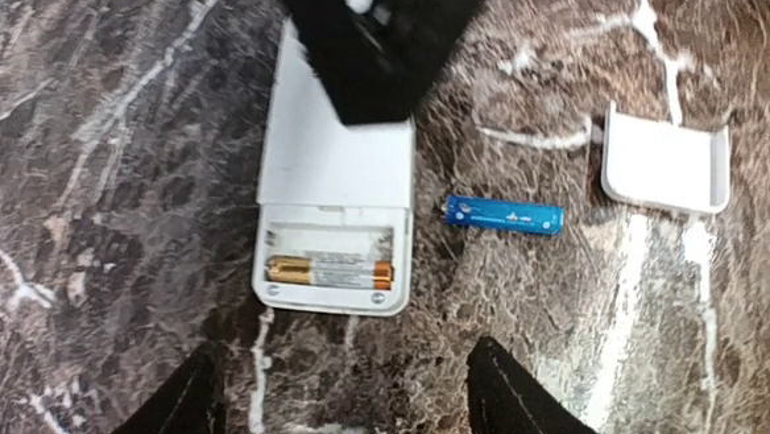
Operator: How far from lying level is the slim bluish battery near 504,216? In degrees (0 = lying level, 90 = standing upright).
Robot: 5°
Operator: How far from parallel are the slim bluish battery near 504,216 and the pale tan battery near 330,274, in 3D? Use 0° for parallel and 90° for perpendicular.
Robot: 8°
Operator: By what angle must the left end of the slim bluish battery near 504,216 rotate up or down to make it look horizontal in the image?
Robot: turn it 7° down
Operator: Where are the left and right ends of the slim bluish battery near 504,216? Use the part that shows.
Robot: 446,209 and 562,222
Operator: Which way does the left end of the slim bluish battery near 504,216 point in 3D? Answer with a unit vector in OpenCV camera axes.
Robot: [-0.96, -0.15, 0.23]
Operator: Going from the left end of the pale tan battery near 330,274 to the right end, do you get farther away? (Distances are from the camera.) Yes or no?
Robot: no
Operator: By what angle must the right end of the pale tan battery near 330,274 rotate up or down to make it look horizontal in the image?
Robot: turn it 5° up
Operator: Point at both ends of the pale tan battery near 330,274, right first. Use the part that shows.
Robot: 393,278 and 267,267
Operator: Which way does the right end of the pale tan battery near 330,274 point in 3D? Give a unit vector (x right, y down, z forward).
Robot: [0.99, 0.04, -0.16]
